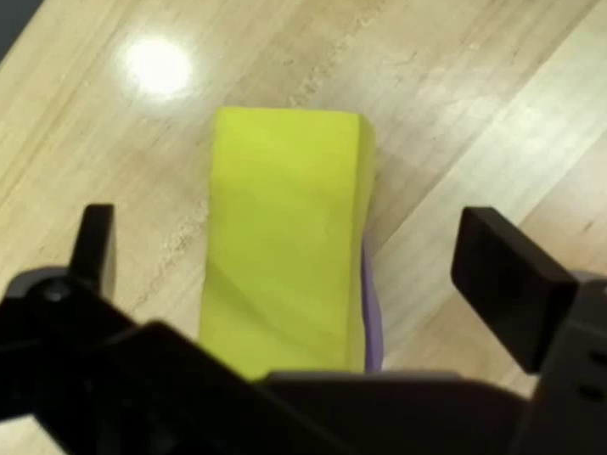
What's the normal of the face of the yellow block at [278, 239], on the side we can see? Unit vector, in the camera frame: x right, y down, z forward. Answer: (-0.11, 0.01, -0.99)
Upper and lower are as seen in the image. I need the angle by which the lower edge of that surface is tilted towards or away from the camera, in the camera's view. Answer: 2° away.
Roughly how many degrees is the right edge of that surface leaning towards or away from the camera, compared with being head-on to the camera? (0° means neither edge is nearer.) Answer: 9° towards.
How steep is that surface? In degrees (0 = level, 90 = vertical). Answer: 5°.
